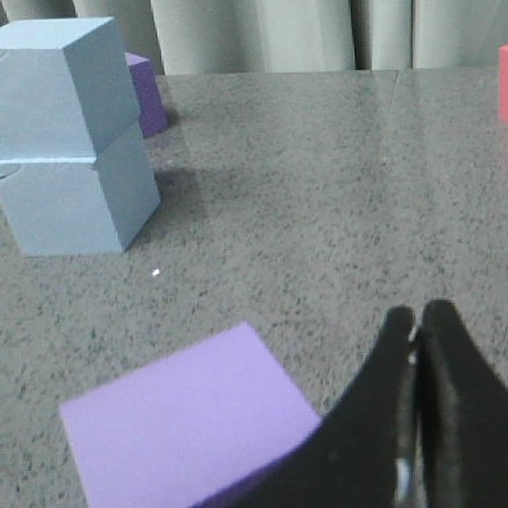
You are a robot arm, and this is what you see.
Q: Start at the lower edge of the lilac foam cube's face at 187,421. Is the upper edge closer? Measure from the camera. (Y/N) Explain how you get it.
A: Normal (right, down, forward): x=-0.16, y=-0.83, z=-0.54
Result: N
